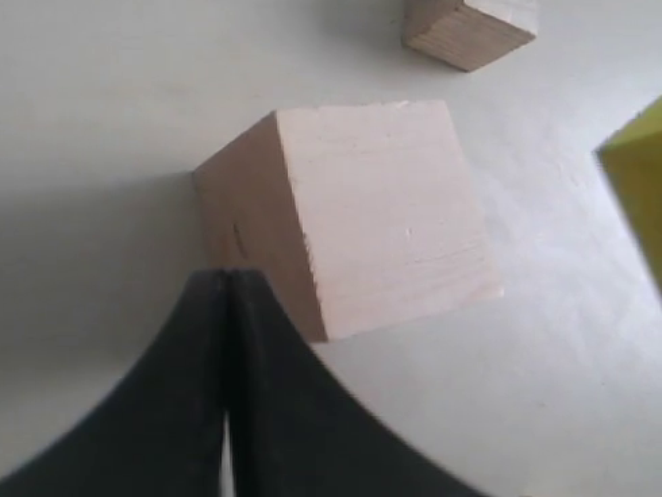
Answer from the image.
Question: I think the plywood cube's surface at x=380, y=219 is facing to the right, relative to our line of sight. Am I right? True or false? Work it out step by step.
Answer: Normal (right, down, forward): x=0.54, y=-0.17, z=-0.83
Result: true

